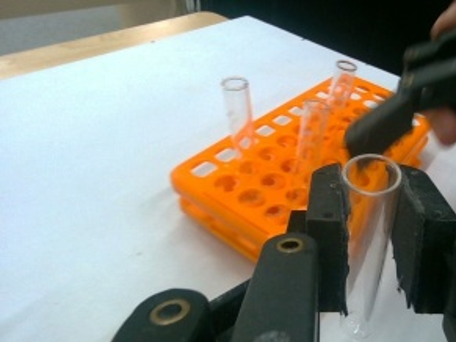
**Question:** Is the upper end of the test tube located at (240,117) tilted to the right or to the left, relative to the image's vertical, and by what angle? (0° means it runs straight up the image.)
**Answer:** left by 7 degrees

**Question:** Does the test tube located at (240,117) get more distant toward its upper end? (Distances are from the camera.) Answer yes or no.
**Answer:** no

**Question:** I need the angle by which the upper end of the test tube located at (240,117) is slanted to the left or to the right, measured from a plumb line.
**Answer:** left by 4 degrees

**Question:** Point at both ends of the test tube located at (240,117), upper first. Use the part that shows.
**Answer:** (235,77) and (245,155)

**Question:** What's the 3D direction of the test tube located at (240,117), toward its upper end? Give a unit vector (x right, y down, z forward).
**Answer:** (-0.12, -0.62, -0.78)

